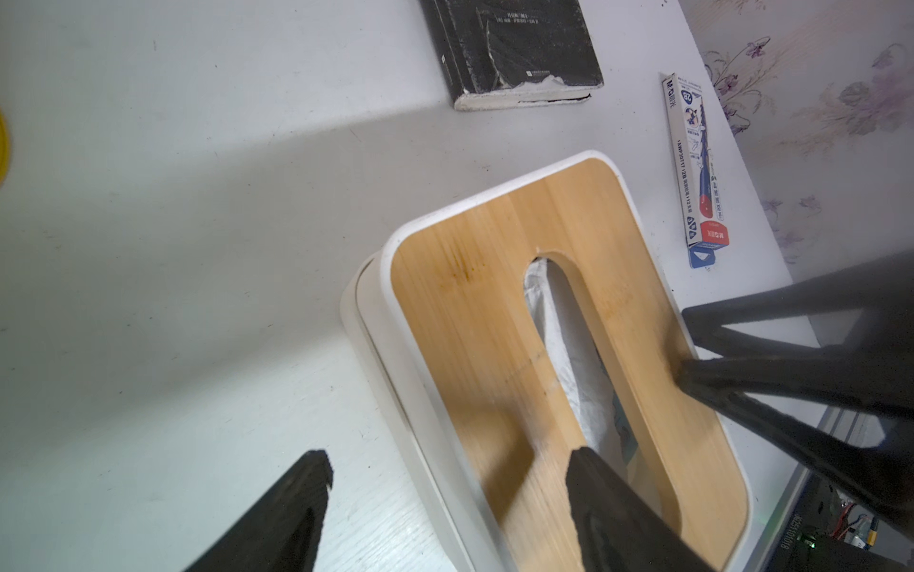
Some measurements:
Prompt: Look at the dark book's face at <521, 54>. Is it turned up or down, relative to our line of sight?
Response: up

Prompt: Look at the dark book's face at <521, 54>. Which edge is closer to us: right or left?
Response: left

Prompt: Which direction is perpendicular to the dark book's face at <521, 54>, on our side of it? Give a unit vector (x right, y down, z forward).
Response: (0.39, -0.18, -0.90)

